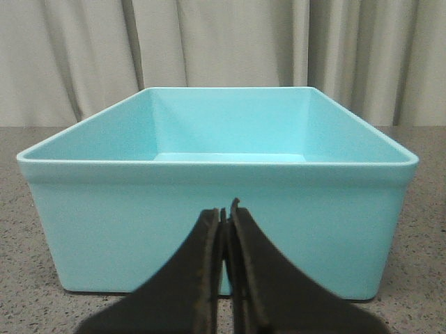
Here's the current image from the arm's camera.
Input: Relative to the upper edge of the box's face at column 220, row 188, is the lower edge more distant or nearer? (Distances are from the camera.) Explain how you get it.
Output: Normal (right, down, forward): [-0.07, 0.45, -0.89]
Result: More distant.
